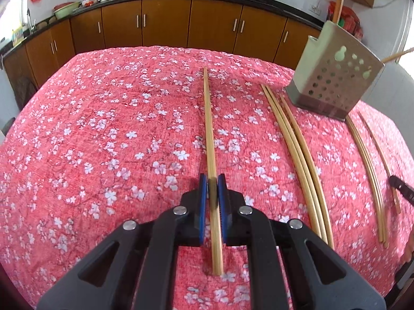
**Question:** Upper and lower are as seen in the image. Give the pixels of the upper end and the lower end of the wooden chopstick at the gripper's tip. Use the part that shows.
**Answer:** (205, 66) and (219, 275)

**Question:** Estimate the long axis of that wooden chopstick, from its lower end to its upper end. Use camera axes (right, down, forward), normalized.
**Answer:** (-0.04, -0.83, 0.55)

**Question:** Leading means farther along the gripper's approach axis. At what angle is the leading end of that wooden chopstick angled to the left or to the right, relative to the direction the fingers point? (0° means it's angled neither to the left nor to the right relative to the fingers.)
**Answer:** Left by 4 deg

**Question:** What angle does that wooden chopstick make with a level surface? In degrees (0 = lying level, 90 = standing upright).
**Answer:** 1 deg

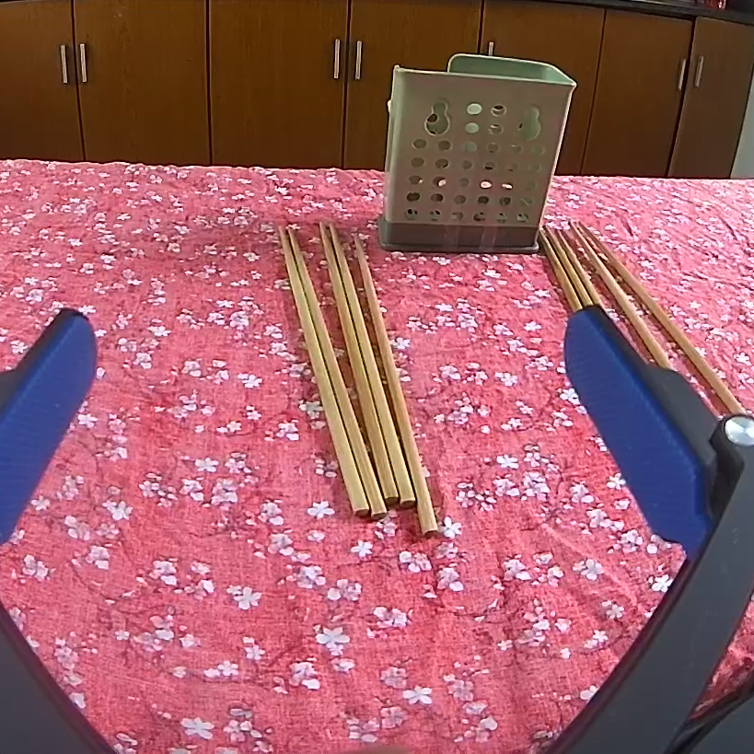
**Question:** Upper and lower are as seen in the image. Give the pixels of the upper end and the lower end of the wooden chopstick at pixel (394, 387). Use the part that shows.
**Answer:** (356, 239) and (432, 534)

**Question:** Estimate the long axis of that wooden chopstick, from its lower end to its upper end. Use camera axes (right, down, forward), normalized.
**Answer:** (-0.16, -0.69, 0.71)

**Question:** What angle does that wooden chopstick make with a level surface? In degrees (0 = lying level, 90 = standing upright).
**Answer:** 0 deg

